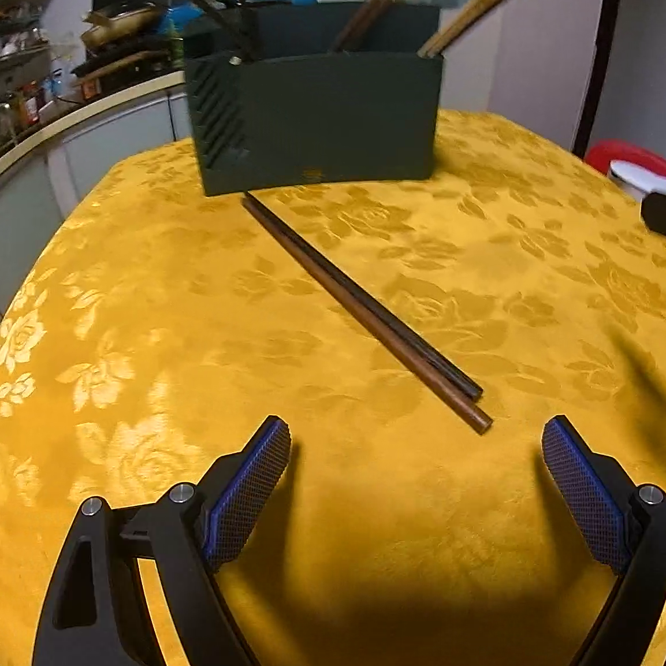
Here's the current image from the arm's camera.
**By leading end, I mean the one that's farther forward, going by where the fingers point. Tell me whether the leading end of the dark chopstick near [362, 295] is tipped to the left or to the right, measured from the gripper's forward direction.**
Left

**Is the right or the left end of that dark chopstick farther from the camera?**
Left

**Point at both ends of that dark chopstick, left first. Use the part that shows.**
[244, 193] and [481, 397]

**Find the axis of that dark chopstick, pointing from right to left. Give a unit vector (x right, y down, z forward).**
(-0.55, -0.57, 0.60)

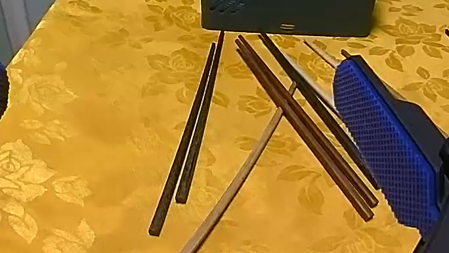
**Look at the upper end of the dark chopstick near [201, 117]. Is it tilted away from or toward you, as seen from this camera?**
Away

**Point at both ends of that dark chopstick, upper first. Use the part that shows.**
[220, 30] and [180, 203]

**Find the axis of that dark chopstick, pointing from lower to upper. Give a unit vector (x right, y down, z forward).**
(0.10, -0.69, 0.71)

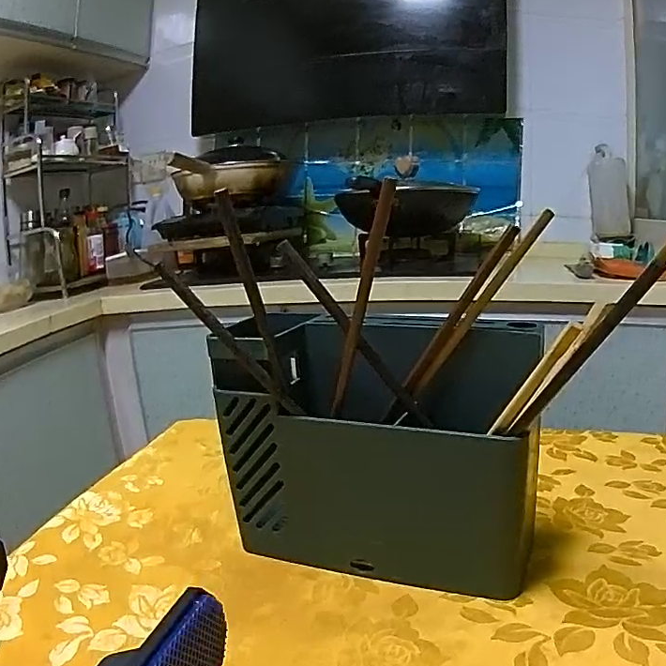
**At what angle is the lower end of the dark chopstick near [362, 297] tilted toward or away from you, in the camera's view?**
21° away

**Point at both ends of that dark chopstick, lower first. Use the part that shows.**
[335, 417] and [392, 178]

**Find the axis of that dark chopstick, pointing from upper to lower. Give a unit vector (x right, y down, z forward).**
(-0.18, 0.89, 0.41)

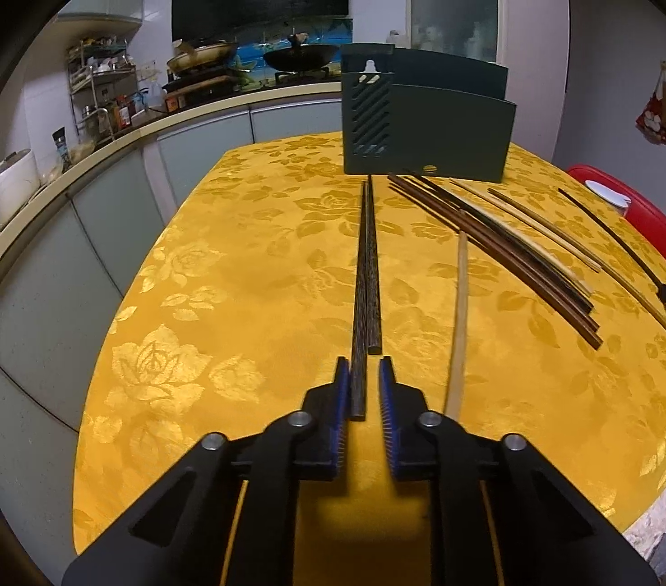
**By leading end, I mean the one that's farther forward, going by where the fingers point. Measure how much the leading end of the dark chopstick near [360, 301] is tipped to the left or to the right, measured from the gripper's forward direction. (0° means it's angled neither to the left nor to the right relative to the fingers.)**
2° right

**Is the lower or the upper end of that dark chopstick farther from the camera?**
Upper

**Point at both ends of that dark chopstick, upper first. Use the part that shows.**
[364, 181] and [357, 420]

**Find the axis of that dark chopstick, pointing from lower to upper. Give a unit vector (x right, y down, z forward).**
(0.09, -0.71, 0.70)

